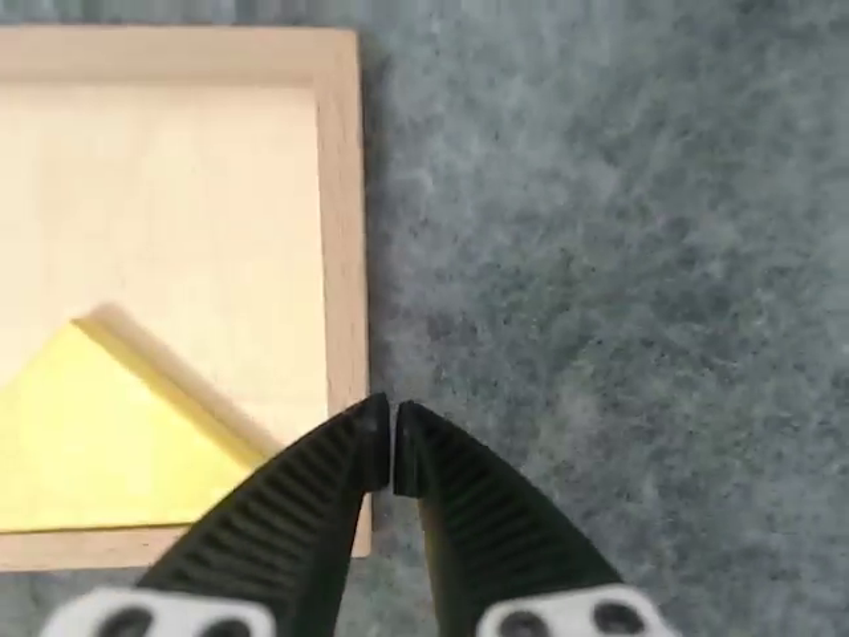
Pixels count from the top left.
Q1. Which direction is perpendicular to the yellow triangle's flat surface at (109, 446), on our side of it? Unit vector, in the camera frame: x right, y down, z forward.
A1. (0.06, 0.13, -0.99)

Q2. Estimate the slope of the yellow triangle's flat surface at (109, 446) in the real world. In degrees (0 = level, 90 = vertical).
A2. 1°.

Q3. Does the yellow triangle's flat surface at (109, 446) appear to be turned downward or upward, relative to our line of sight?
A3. Down.

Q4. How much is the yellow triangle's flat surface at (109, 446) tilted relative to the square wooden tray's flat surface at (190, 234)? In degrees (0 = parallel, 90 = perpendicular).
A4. 1°.

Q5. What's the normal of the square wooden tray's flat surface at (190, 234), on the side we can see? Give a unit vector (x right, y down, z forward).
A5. (0.06, 0.14, -0.99)

